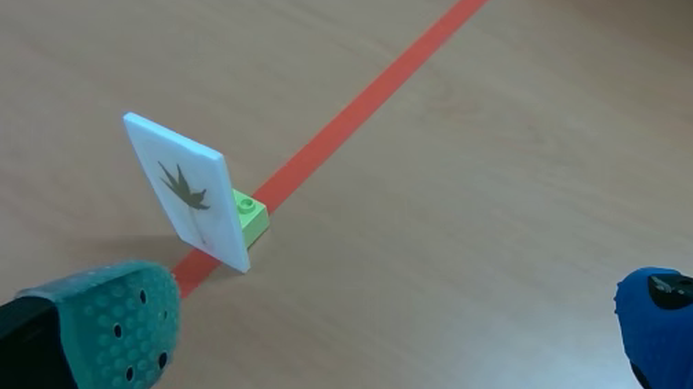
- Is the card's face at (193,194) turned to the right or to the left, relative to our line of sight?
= Left.
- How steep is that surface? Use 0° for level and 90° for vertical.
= 87°.
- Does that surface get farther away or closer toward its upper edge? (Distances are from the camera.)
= Closer.
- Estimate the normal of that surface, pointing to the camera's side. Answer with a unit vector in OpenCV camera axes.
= [-0.54, 0.63, -0.56]
